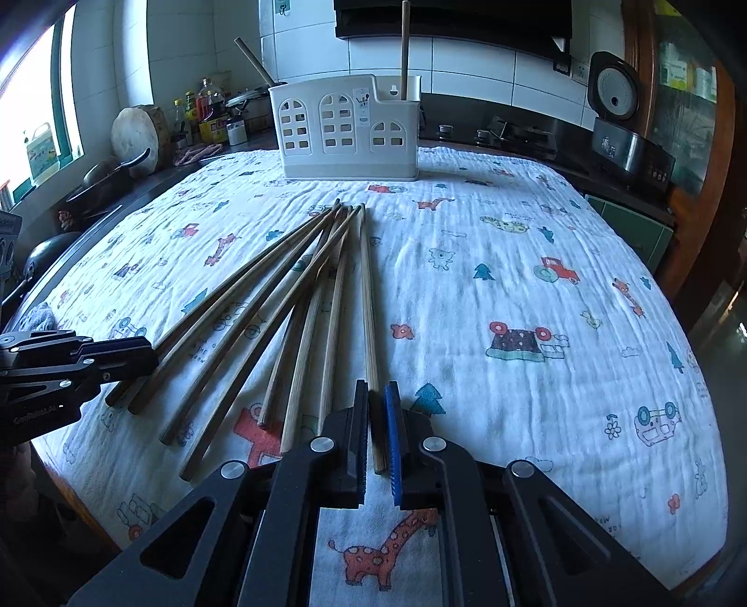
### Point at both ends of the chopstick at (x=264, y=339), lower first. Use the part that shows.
(x=184, y=480) and (x=360, y=207)

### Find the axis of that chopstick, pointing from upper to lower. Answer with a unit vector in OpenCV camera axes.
[-0.31, 0.69, -0.66]

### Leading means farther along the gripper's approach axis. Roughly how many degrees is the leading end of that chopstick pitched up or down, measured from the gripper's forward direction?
34° up

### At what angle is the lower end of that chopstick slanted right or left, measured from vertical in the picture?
33° left

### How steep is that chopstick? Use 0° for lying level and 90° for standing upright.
3°

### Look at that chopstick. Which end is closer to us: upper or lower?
The lower end

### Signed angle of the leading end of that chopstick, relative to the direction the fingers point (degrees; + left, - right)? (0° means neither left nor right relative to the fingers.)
-21

